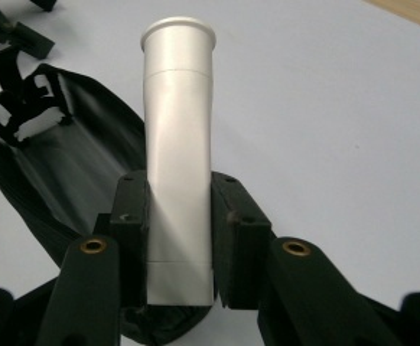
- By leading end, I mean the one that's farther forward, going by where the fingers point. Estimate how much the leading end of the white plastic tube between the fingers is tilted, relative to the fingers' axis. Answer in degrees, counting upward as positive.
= 60
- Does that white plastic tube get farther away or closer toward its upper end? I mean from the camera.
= Farther away.
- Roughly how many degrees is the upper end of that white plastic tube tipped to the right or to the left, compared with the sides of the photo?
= Left by 1 deg.
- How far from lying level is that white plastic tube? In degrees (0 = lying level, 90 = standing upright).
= 21 deg.
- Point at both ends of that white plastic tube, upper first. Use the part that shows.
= (179, 17) and (183, 305)
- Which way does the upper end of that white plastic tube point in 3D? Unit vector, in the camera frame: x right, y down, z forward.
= (-0.03, -0.98, 0.20)
